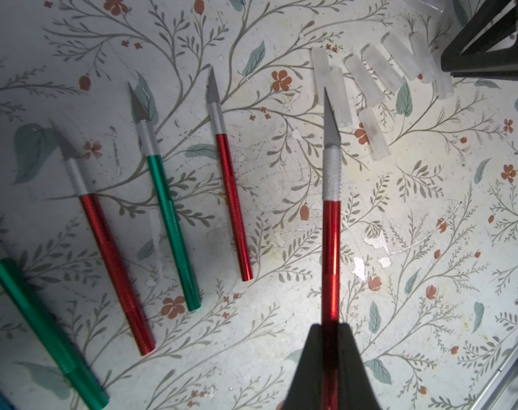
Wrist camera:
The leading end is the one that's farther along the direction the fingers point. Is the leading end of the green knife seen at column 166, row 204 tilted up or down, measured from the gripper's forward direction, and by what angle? up by 66 degrees
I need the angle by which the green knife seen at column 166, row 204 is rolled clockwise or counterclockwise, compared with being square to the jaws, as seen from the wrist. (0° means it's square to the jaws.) counterclockwise by 16 degrees
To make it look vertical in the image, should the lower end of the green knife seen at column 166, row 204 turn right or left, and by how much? turn it left by 16 degrees
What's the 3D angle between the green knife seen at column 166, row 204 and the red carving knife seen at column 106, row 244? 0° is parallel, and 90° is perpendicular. 4 degrees
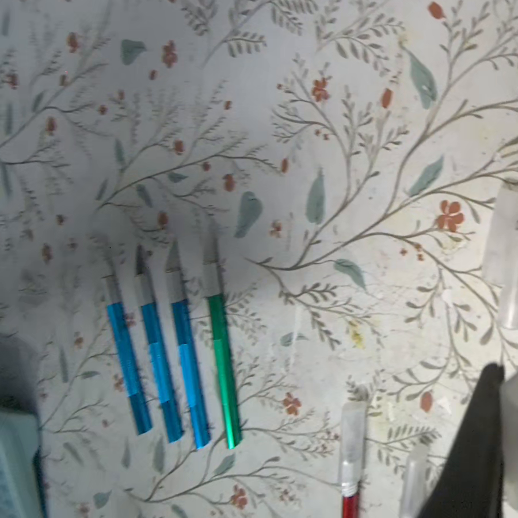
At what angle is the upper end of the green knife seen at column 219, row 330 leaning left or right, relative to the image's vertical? left by 7 degrees
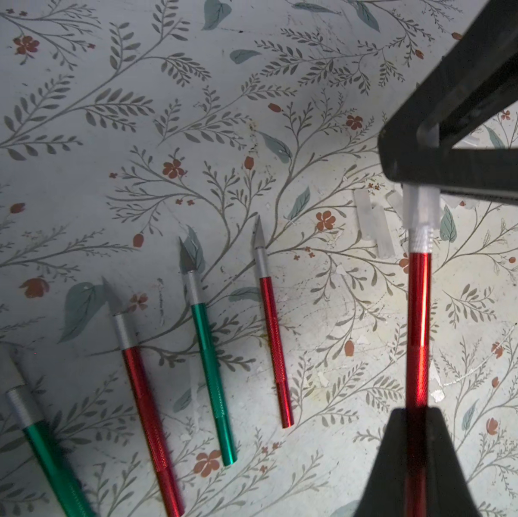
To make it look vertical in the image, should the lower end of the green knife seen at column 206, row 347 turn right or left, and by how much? turn it left by 12 degrees
